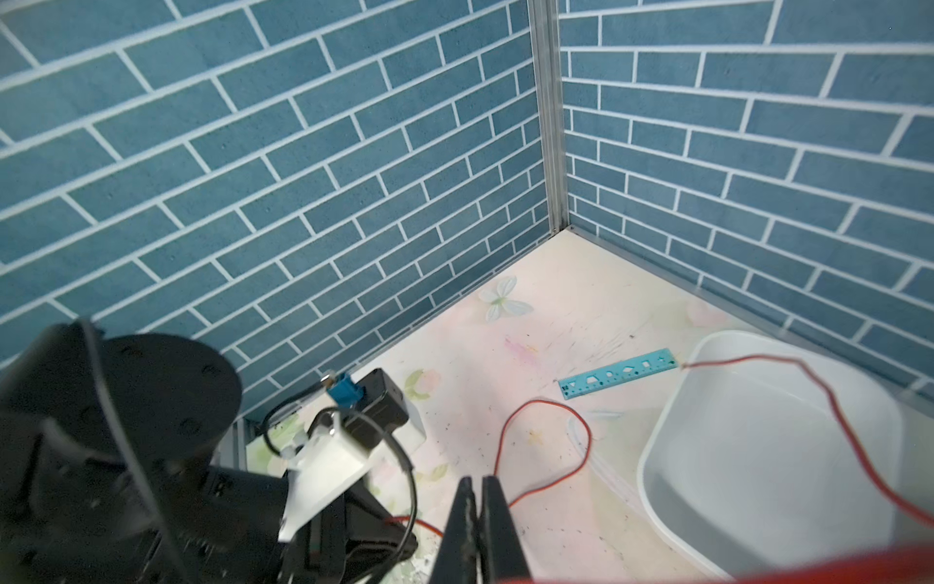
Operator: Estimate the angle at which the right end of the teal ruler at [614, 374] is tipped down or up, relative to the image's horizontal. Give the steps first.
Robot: Ends: right [674, 356]; left [560, 391]
Result: 17° up
